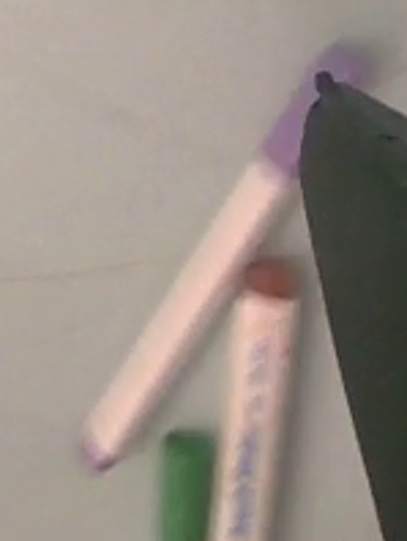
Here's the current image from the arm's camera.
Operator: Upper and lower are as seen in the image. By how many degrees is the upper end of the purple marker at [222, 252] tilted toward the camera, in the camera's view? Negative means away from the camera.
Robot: 16
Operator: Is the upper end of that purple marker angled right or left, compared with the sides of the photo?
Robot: right
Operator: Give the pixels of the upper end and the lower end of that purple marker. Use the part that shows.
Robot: [344, 42] and [94, 469]
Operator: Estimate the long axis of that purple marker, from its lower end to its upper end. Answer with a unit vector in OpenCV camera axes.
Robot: x=0.50, y=-0.82, z=-0.29
